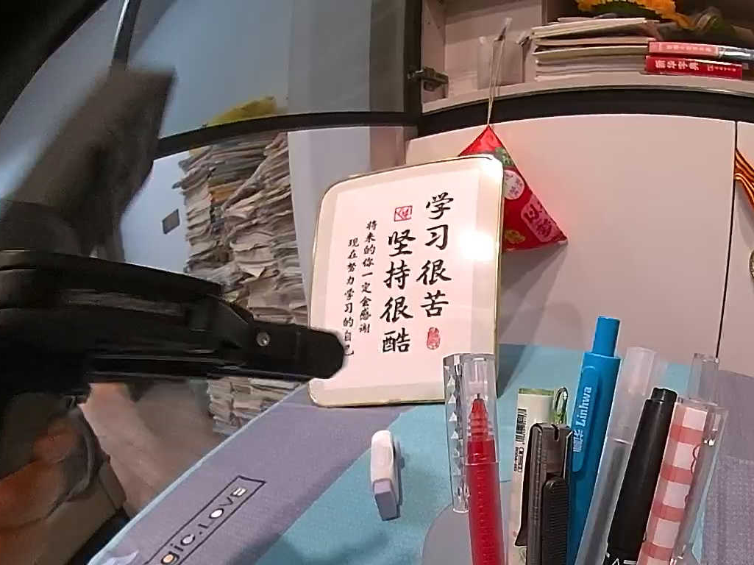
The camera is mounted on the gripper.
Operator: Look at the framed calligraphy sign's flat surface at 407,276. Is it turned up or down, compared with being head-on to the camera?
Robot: Up.
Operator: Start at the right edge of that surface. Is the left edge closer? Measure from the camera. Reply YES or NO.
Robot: NO
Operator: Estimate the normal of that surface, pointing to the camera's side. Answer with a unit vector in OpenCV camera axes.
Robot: [-0.44, -0.24, -0.87]
